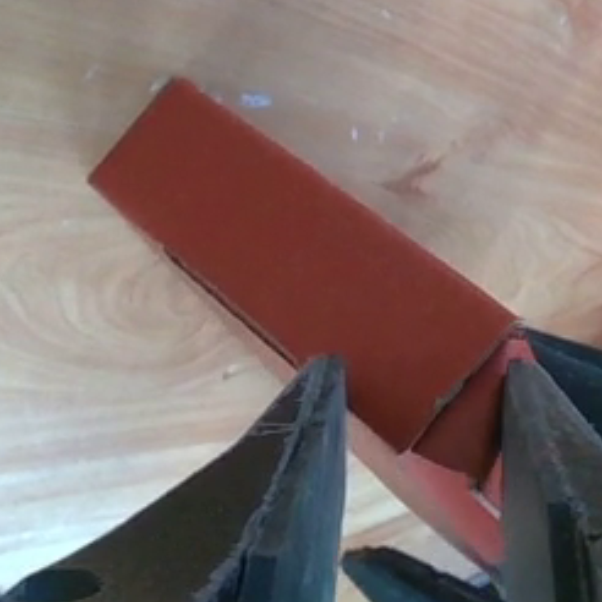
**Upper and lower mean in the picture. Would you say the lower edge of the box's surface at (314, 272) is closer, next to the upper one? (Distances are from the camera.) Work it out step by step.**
Normal (right, down, forward): (-0.38, -0.34, -0.86)
Result: Yes.

